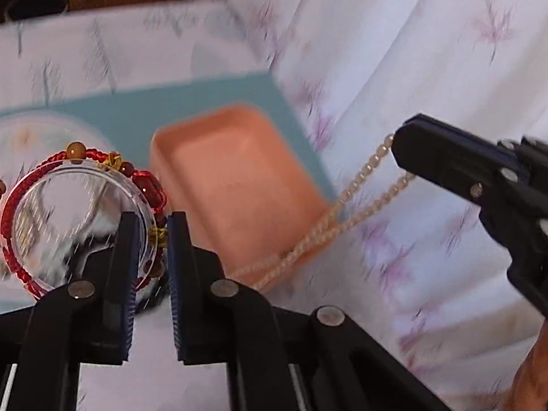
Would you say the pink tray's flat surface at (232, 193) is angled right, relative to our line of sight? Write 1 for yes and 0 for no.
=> 1
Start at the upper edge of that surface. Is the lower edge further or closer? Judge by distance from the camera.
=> closer
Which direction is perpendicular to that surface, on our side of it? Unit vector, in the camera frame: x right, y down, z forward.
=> (0.40, -0.38, -0.83)
